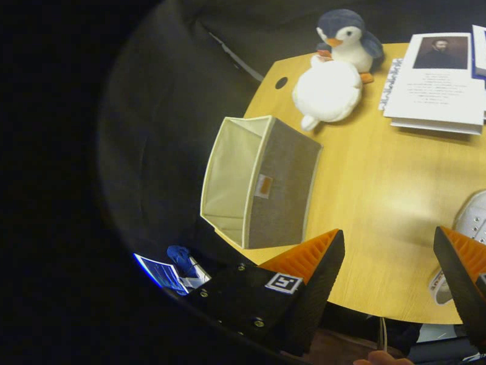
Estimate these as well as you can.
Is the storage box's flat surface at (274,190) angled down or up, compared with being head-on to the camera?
down
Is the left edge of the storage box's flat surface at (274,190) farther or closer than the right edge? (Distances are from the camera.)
closer
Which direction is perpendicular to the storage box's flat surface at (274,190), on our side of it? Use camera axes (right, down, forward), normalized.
[0.57, 0.16, -0.81]
